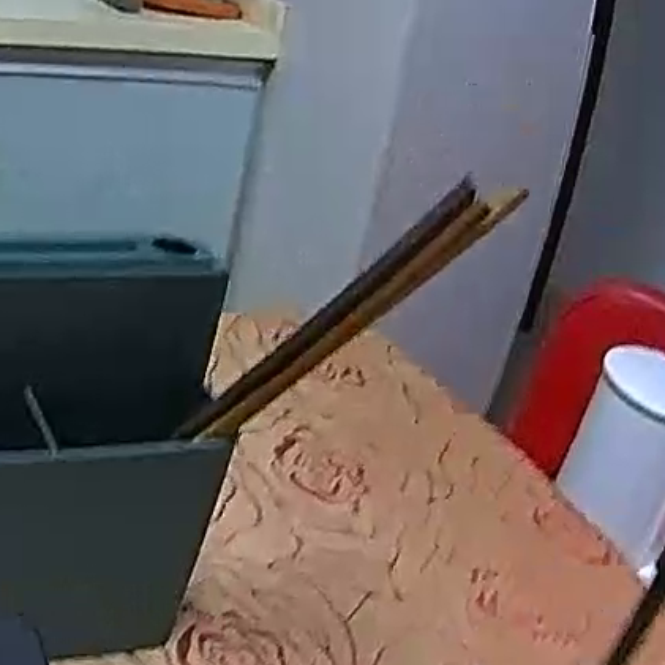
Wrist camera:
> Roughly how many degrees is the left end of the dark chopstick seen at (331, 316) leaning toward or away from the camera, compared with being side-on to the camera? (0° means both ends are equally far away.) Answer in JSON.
{"direction": "away", "degrees": 11}
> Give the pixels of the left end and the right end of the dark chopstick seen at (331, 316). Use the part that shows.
(179, 440) and (476, 186)
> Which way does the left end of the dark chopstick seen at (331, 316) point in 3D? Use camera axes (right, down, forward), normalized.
[-0.77, 0.61, 0.19]
